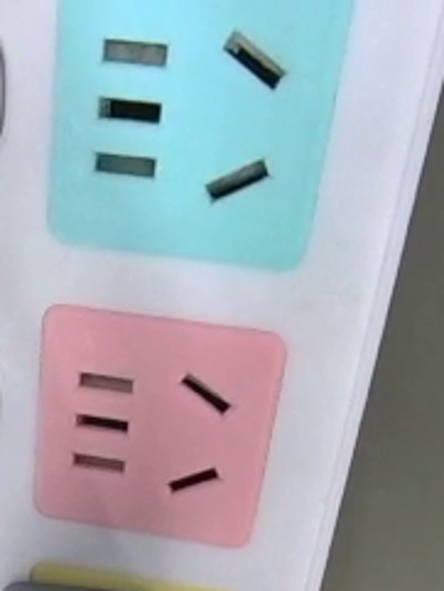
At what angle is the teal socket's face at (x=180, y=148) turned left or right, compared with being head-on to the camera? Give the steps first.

Normal (right, down, forward): [-0.08, 0.26, -0.96]
Result: 7° left

